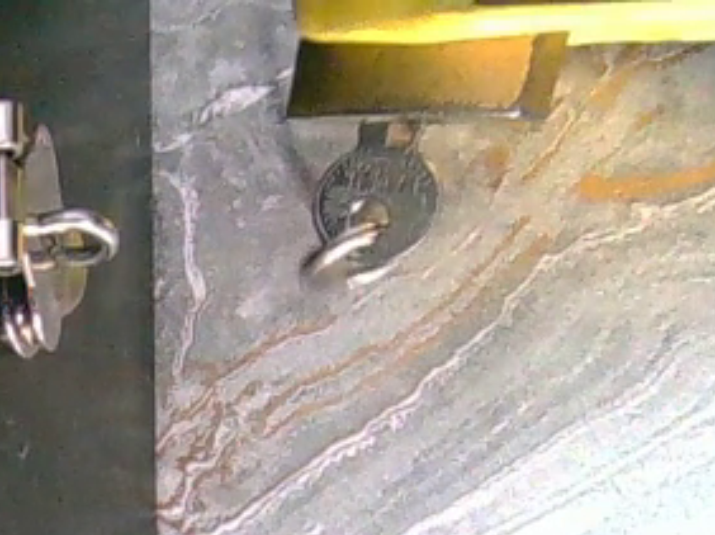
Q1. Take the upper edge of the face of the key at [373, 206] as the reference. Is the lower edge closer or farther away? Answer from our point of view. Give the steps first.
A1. Normal (right, down, forward): x=-0.07, y=-0.19, z=-0.98
Result: closer

